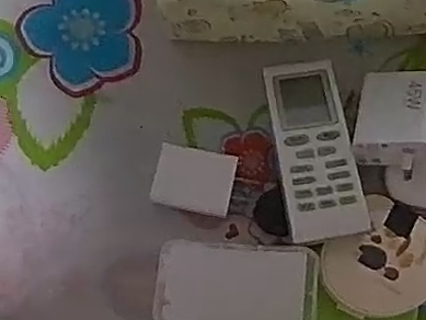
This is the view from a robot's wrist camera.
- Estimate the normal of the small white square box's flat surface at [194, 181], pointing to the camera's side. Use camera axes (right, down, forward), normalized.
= x=-0.01, y=-0.19, z=-0.98
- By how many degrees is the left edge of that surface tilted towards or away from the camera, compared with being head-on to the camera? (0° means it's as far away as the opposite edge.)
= Away by 2°
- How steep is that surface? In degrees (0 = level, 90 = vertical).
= 1°
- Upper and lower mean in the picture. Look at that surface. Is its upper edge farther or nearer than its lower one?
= Farther
